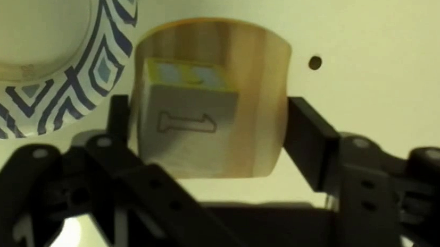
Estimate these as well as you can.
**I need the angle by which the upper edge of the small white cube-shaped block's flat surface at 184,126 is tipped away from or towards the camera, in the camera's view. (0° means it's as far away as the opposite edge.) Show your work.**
Normal (right, down, forward): (0.25, 0.42, -0.87)
Result: 26° towards the camera

